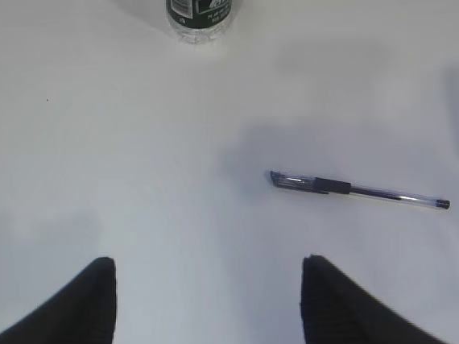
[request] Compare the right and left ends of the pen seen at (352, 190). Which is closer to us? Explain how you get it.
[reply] Ends: right (450, 204); left (269, 178)
Axis, left to right (right, down, forward): (0.99, 0.14, 0.08)
Result: left
